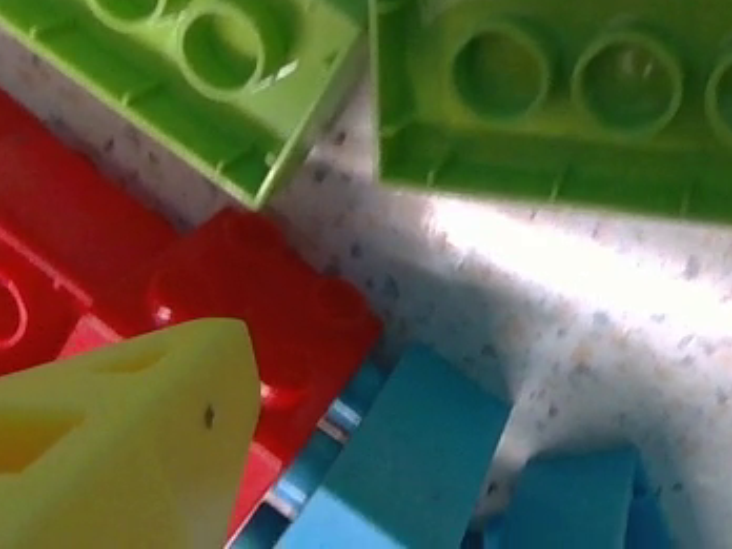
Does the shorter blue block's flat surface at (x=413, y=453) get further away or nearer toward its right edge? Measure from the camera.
further away
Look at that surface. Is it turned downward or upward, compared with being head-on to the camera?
upward
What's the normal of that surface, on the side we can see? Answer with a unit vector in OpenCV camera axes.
x=0.43, y=-0.65, z=-0.62
